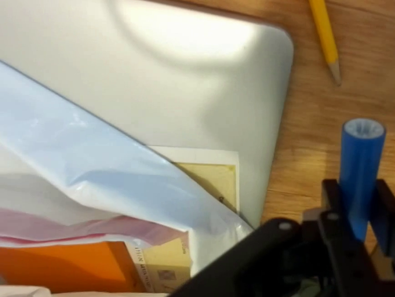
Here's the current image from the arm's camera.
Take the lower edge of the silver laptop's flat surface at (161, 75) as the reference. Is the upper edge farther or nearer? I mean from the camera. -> nearer
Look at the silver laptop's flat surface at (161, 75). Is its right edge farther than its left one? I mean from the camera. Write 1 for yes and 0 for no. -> 0
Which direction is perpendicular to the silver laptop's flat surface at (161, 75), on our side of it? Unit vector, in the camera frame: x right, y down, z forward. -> (-0.19, 0.53, -0.83)
